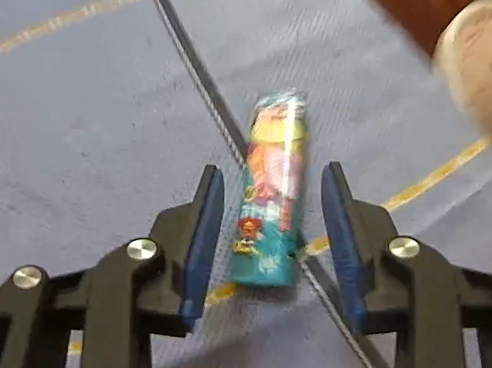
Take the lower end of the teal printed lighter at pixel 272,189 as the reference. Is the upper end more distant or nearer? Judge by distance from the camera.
More distant
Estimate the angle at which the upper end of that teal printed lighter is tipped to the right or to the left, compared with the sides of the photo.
To the right by 6°
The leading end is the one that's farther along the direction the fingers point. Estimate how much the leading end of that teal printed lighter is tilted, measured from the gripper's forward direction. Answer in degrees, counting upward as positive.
37
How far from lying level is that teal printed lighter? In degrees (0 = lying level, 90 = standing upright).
4°
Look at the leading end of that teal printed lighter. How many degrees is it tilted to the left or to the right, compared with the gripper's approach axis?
To the right by 7°
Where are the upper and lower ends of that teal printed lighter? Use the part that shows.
282,89 and 262,289
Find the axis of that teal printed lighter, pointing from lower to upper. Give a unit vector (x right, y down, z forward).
x=0.13, y=-0.92, z=0.37
